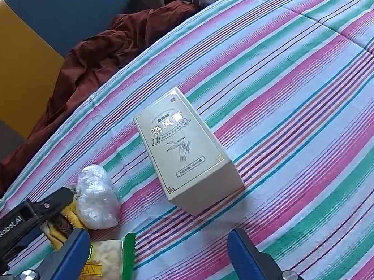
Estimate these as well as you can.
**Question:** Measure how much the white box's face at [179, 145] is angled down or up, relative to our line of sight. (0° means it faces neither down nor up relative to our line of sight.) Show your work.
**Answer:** Normal (right, down, forward): [-0.40, -0.48, -0.78]
Result: Up by 31°

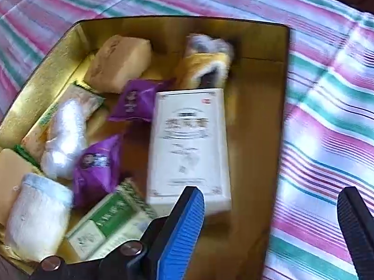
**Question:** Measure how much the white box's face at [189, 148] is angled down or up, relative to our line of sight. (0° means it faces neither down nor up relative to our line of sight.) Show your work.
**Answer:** Normal (right, down, forward): [-0.16, -0.55, -0.82]
Result: Up by 32°

